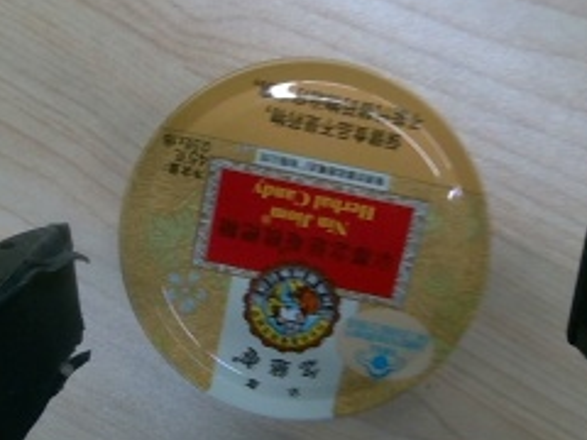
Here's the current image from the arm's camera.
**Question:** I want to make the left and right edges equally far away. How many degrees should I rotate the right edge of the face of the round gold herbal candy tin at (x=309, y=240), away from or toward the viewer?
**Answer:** turn it 1° toward the viewer

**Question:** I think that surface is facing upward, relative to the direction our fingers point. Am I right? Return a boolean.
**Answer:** true

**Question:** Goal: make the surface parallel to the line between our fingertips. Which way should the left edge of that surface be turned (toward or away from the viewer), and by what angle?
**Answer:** turn it 2° toward the viewer

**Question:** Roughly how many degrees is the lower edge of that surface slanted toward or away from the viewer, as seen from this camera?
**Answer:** 13° away from the viewer

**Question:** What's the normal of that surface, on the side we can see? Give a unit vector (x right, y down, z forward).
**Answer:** [0.00, 0.18, -0.98]

